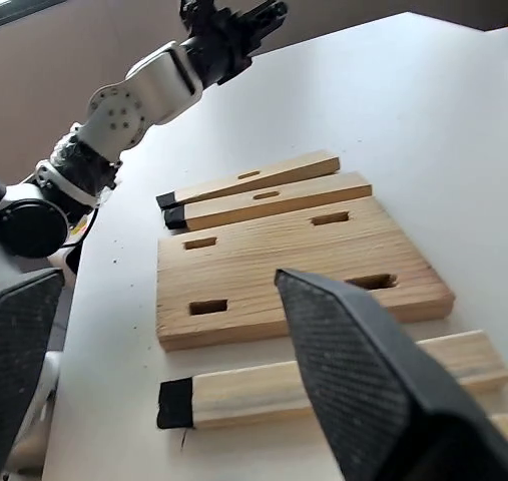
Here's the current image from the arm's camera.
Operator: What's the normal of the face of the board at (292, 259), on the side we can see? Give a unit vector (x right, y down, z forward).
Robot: (-0.09, -0.70, -0.71)
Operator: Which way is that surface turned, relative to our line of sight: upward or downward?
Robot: upward
